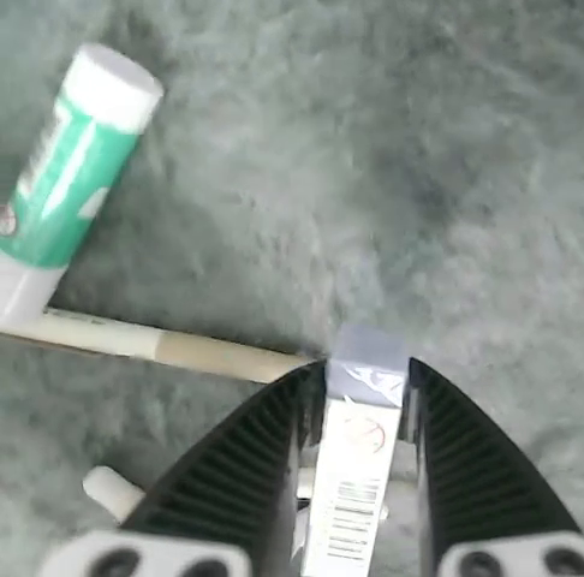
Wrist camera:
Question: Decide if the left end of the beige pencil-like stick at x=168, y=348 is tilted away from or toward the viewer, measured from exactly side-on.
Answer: Away.

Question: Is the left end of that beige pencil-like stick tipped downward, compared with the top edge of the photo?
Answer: No.

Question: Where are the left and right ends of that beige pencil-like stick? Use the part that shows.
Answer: x=3, y=317 and x=306, y=374

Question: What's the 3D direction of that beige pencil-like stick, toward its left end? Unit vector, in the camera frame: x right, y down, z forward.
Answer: x=-0.98, y=-0.20, z=0.09

